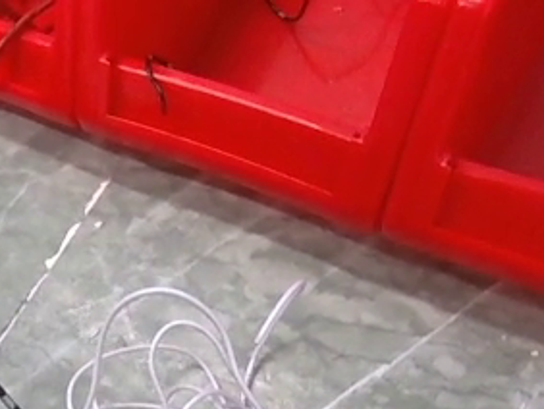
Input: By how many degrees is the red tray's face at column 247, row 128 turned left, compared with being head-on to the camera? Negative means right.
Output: 30
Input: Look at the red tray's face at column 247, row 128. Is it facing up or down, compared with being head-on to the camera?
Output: down
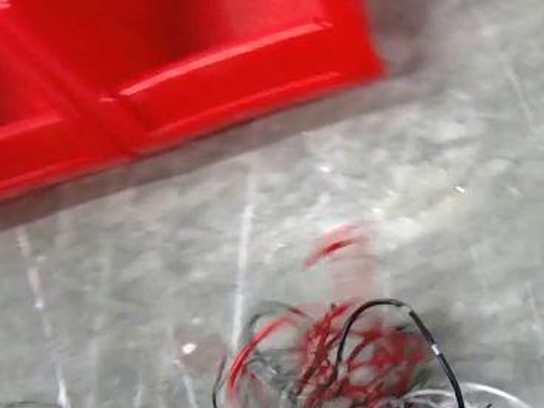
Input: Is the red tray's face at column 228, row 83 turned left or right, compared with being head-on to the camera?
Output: left
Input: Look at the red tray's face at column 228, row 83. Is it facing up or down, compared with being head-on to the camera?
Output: down
